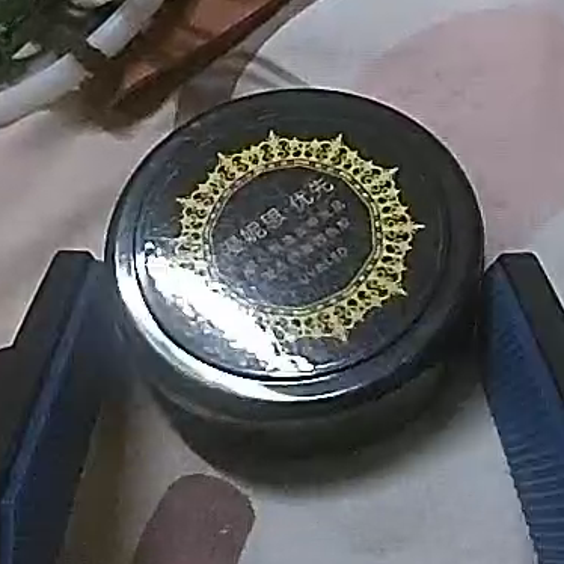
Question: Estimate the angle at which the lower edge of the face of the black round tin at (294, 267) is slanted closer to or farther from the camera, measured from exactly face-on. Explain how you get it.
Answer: Normal (right, down, forward): [-0.11, -0.41, -0.90]
Result: 25° closer to the camera

